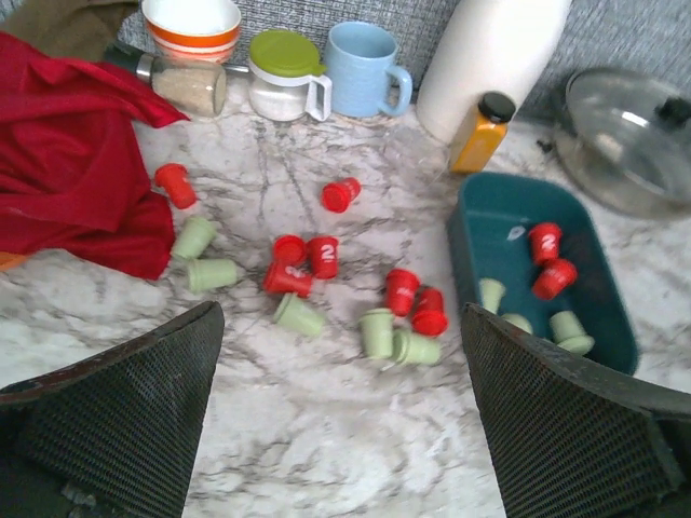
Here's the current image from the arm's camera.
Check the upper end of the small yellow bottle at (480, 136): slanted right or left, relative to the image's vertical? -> Right.
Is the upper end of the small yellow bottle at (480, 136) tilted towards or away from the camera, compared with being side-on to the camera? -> Towards the camera.
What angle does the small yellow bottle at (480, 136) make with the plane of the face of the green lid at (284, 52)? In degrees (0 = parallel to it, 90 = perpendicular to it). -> 82°.
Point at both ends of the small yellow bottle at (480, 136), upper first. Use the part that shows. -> (504, 95) and (457, 175)
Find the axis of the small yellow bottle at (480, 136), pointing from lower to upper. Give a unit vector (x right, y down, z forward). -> x=0.23, y=-0.58, z=-0.78
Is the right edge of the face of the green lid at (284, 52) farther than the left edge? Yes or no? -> Yes.
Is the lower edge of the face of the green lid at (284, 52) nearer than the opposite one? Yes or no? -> Yes.
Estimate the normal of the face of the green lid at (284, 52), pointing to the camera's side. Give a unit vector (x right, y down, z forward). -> x=0.19, y=-0.48, z=-0.86
